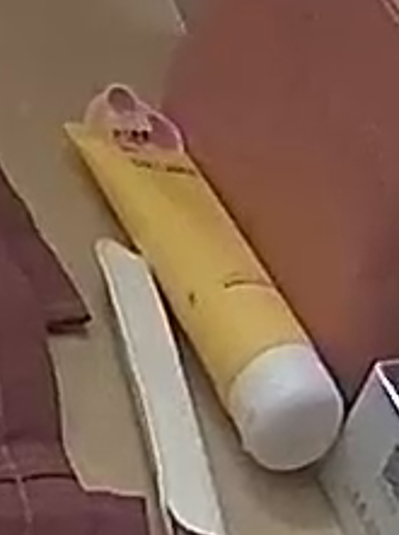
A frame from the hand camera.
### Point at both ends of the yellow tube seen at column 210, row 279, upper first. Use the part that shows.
column 98, row 96 and column 315, row 467

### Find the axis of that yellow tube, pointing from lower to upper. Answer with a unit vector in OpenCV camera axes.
[-0.38, -0.59, 0.72]

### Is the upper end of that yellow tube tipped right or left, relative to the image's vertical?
Left.

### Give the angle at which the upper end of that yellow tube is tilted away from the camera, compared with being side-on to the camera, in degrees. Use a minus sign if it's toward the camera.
46

